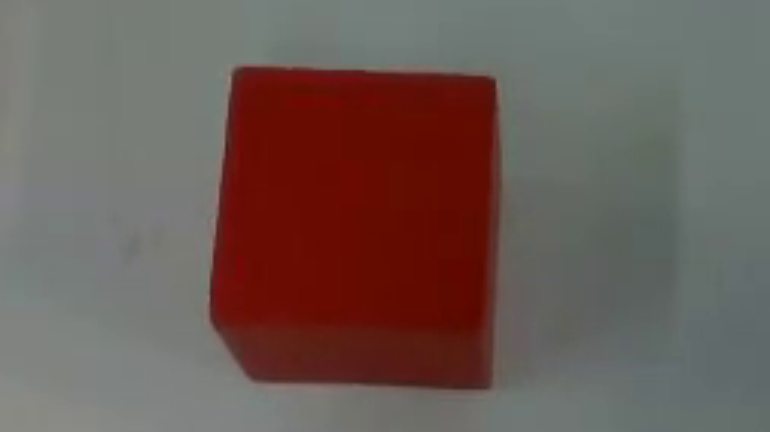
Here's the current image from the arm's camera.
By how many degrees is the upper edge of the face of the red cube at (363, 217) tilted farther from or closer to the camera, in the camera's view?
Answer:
farther from the camera by 20 degrees
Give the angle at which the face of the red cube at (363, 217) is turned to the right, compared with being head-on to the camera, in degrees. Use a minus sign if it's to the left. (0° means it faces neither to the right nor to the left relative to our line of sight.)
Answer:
-7
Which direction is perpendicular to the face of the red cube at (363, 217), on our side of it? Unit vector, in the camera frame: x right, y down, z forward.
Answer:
[-0.10, -0.34, -0.93]
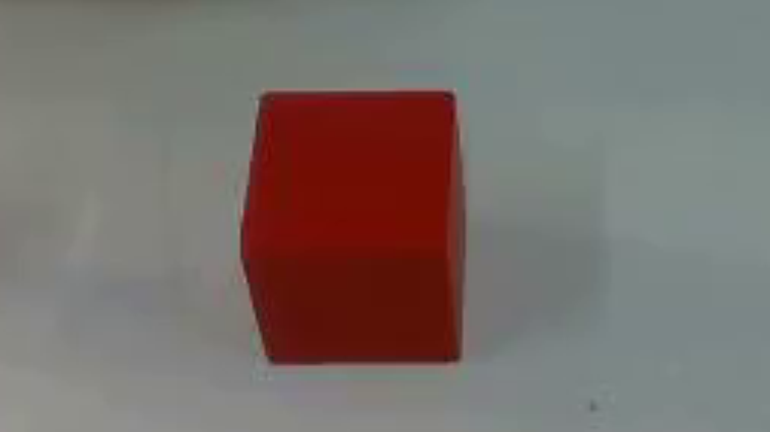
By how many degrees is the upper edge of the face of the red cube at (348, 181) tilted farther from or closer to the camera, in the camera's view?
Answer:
farther from the camera by 39 degrees
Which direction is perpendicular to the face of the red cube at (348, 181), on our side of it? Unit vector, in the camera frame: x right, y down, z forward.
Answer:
[-0.12, -0.62, -0.78]
